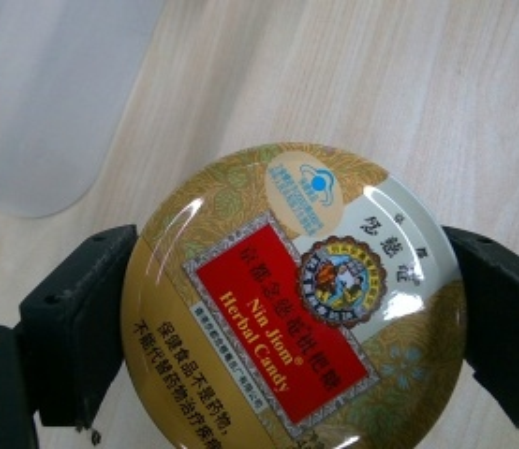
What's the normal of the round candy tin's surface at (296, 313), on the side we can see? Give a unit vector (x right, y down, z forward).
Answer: x=0.01, y=-0.08, z=-1.00
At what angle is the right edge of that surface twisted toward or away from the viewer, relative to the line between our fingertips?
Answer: Toward by 1 degree.
